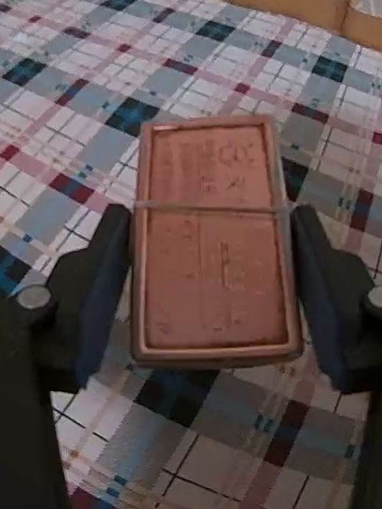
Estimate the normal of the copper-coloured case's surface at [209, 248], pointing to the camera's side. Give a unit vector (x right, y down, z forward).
(-0.10, -0.38, -0.92)
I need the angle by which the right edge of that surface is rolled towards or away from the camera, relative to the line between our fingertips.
Towards by 4 deg
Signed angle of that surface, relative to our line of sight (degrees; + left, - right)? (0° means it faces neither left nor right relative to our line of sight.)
4
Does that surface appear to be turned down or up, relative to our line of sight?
Up
